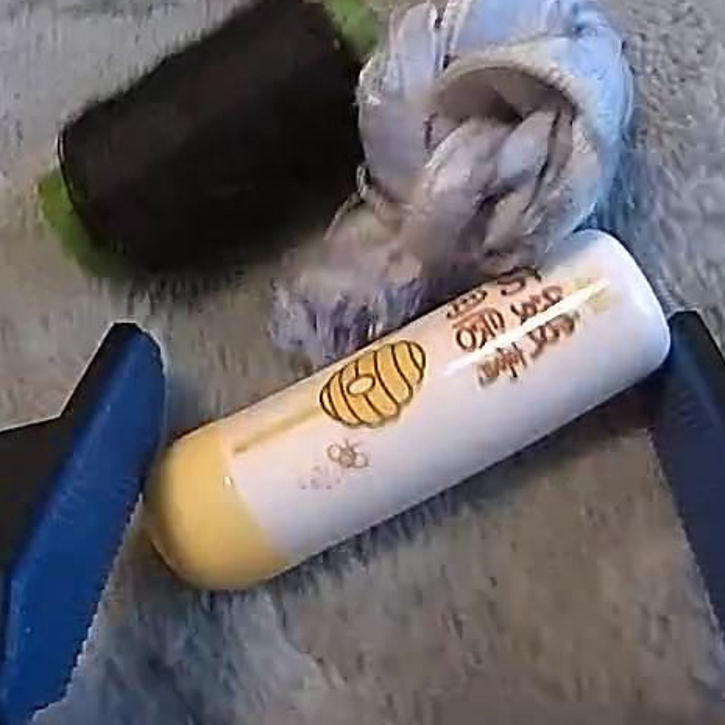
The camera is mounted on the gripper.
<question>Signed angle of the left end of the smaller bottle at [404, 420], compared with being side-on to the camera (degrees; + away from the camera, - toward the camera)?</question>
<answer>5</answer>
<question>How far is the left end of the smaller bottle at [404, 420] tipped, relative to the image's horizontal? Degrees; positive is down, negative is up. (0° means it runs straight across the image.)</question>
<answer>27</answer>
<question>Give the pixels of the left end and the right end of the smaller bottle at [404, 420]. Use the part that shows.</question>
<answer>[152, 540] and [649, 285]</answer>
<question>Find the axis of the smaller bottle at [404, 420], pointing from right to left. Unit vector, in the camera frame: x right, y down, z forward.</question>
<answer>[-0.88, 0.46, 0.09]</answer>
